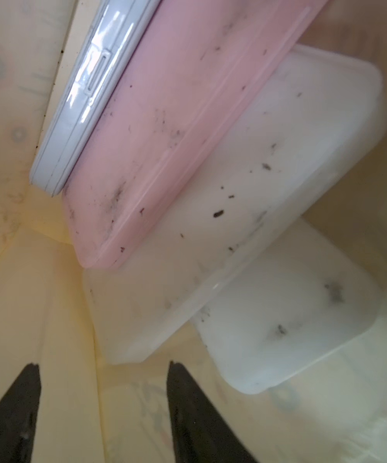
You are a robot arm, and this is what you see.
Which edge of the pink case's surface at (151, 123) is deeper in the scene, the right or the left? The left edge.
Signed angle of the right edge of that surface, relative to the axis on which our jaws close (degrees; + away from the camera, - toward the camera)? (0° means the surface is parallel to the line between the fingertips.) -50
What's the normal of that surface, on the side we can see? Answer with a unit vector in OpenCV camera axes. x=-0.53, y=-0.08, z=-0.85
